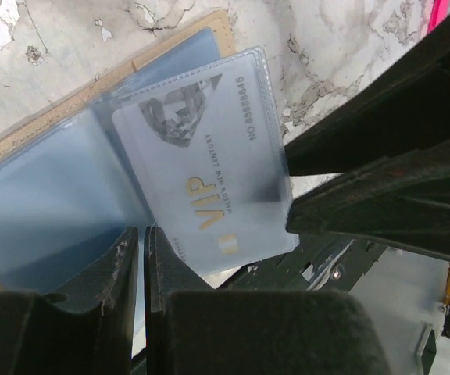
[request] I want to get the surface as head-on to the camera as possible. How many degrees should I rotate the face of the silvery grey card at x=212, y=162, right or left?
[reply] Turn it left by 7 deg.
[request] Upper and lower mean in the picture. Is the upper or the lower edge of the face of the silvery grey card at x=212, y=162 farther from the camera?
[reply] The lower edge.
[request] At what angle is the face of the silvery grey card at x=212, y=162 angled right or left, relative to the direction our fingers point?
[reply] Left by 2 deg.
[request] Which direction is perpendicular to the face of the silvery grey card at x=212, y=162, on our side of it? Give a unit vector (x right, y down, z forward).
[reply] [0.14, 0.46, -0.87]
